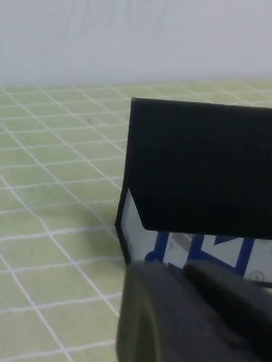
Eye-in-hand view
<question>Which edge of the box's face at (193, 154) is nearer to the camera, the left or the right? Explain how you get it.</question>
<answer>Normal (right, down, forward): x=0.27, y=-0.06, z=-0.96
Result: The left edge.</answer>
